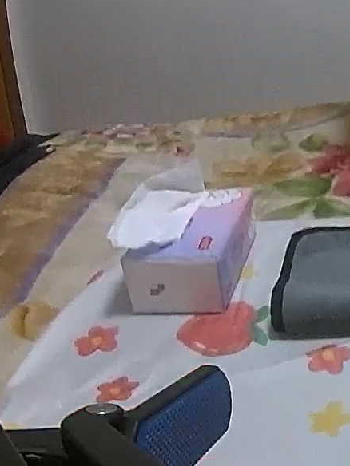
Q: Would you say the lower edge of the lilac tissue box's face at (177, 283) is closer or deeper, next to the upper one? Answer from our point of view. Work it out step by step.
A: Normal (right, down, forward): (-0.30, 0.39, -0.87)
Result: Deeper.
